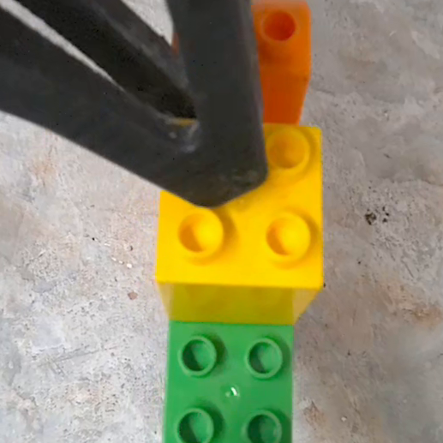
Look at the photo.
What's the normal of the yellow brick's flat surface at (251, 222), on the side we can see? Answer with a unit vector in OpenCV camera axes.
(-0.07, -0.40, -0.91)
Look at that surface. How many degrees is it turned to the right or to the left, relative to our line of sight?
1° left
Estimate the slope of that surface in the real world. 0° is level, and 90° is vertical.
6°
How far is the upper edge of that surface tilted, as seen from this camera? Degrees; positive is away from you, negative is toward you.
23
